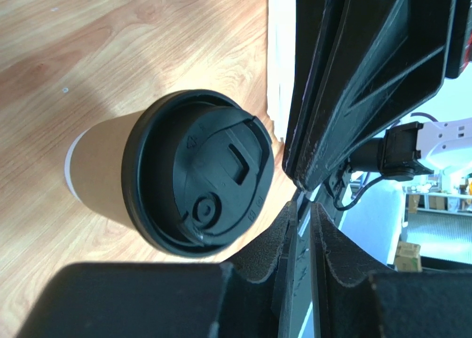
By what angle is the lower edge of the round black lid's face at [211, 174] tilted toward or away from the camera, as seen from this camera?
Away from the camera by 3°.
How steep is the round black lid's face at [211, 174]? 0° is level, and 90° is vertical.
1°.
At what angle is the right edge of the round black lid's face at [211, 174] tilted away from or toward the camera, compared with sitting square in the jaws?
Away from the camera by 60°.
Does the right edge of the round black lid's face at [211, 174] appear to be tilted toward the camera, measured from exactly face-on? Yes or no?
No.
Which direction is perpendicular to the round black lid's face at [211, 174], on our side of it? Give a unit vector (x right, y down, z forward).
(0.73, 0.03, -0.68)
